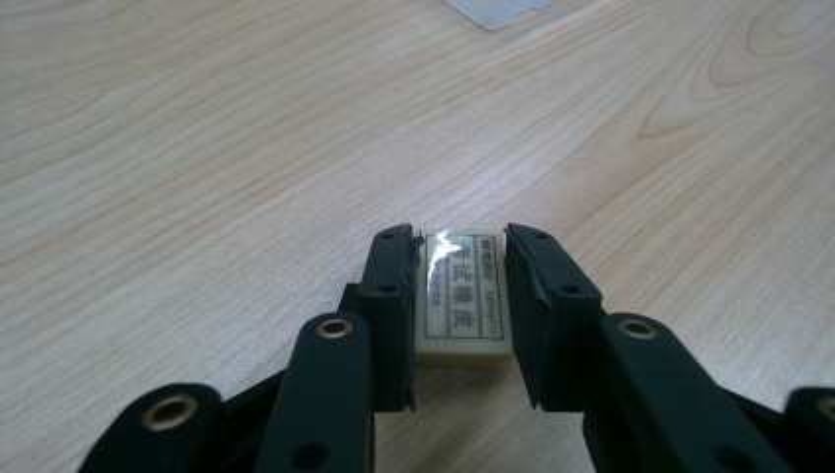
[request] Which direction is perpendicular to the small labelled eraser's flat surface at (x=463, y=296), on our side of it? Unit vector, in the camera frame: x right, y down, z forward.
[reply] x=0.04, y=-0.58, z=-0.81
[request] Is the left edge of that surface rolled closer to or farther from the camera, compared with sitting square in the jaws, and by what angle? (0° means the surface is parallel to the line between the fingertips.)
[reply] closer by 2 degrees
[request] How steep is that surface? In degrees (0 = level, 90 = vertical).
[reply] 4 degrees
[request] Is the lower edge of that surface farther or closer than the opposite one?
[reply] closer
